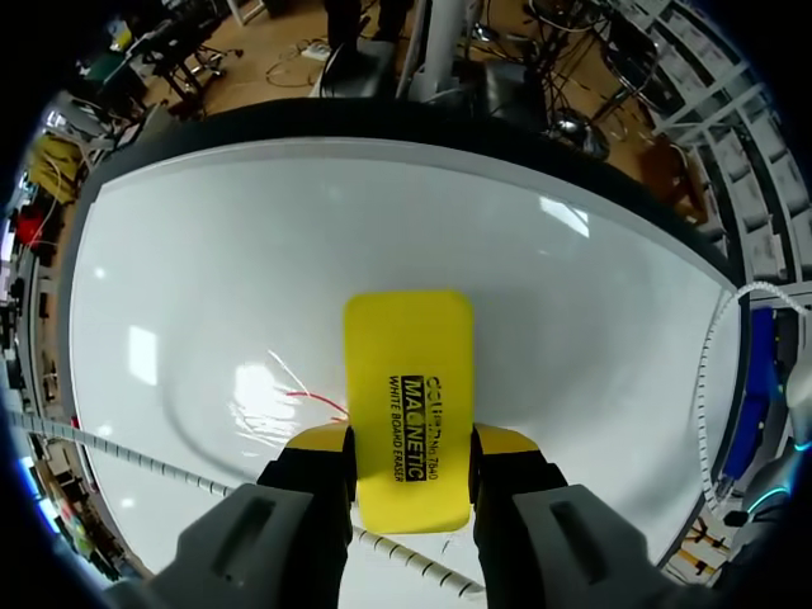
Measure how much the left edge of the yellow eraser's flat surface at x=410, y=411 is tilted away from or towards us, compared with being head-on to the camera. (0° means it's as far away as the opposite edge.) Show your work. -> Normal (right, down, forward): x=-0.02, y=-0.11, z=-0.99
Result: 0 degrees
